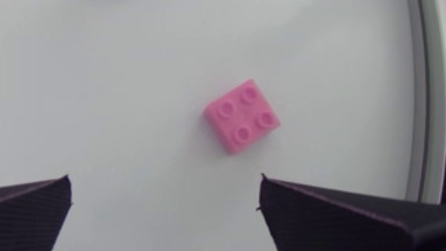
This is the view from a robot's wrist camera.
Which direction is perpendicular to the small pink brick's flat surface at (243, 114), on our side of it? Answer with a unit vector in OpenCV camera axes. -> (0.15, -0.16, -0.98)
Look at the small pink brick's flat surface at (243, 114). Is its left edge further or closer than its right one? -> closer
